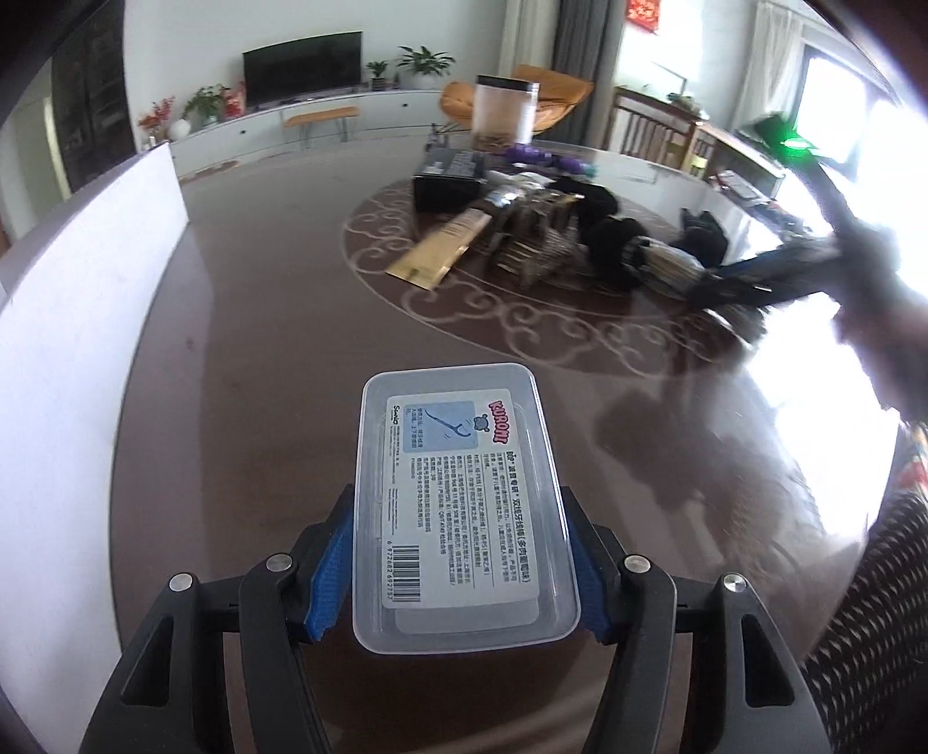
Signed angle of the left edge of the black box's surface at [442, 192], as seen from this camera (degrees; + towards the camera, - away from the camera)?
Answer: -6
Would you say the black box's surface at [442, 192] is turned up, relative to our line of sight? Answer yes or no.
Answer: No.
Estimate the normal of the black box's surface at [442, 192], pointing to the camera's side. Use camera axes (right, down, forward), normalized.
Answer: x=-0.06, y=0.68, z=-0.73
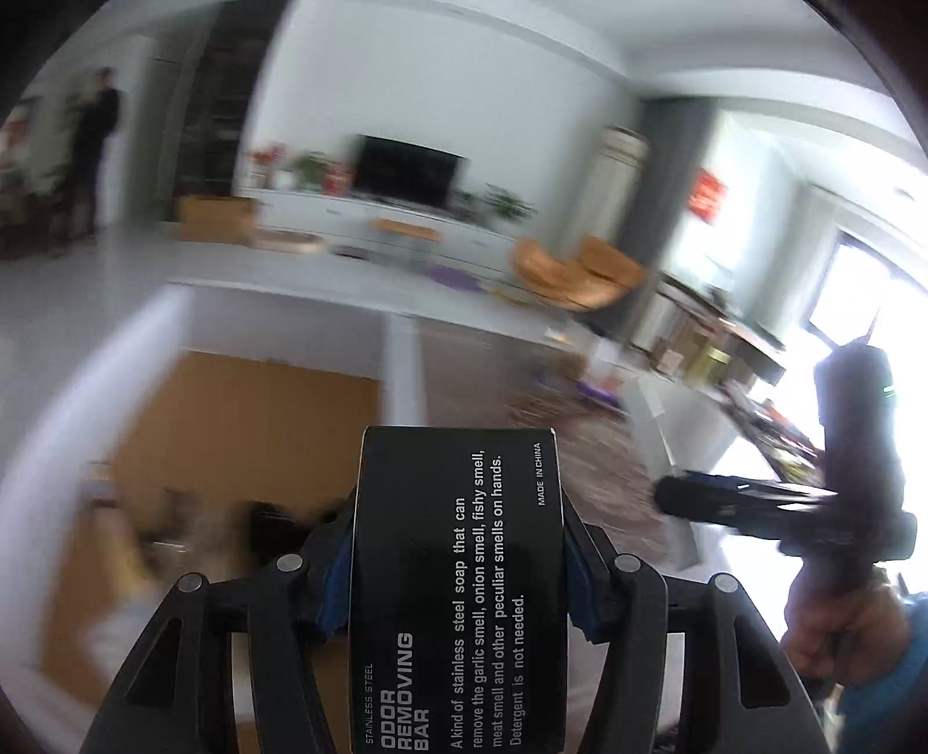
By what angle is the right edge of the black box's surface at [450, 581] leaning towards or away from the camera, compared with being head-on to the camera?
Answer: 0 degrees.
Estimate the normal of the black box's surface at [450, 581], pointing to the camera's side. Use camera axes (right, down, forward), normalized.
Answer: x=0.04, y=-0.60, z=-0.80
